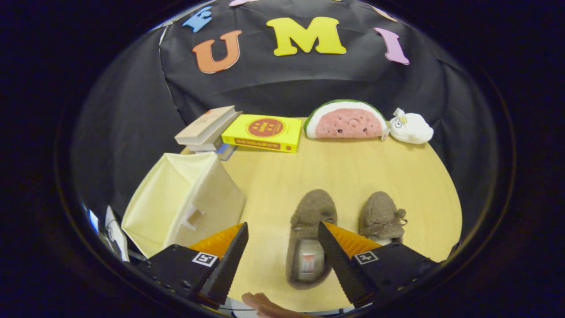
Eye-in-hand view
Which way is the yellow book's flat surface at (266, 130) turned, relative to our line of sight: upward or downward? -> upward
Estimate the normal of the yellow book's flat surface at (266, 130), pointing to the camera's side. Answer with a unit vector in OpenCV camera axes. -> (0.03, -0.67, -0.74)
